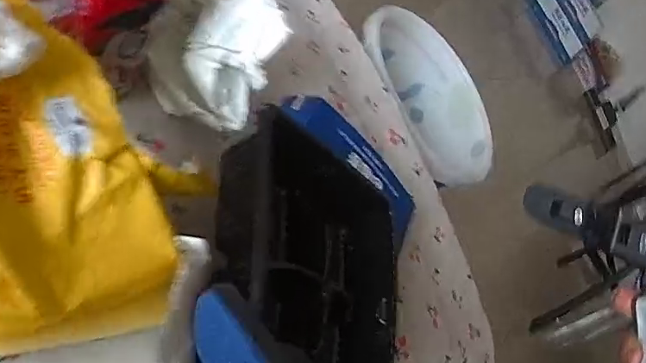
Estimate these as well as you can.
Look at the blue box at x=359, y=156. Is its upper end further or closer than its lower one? Closer
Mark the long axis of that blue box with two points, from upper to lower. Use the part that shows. x=291, y=90 and x=422, y=225
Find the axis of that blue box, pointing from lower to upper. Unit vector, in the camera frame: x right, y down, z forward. x=-0.71, y=-0.65, z=-0.27
